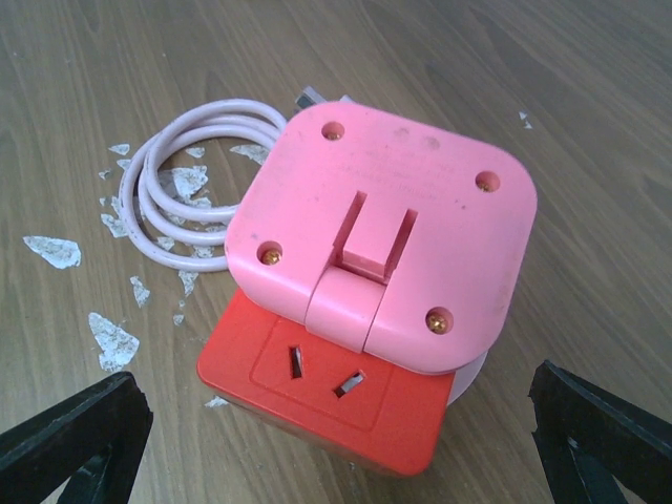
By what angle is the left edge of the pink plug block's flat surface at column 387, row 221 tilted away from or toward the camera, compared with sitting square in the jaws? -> away from the camera by 2 degrees
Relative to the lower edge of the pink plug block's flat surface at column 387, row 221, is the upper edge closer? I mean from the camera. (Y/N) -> N
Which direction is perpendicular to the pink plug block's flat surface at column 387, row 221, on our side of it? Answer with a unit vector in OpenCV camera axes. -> x=-0.05, y=-0.36, z=-0.93
